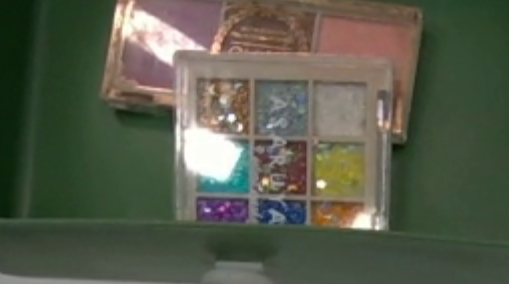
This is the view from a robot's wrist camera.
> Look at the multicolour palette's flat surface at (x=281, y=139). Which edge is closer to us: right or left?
the right edge
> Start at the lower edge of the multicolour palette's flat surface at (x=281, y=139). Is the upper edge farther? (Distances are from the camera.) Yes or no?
yes
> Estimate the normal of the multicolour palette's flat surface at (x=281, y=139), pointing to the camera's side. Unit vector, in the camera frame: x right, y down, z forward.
[-0.25, -0.22, -0.94]
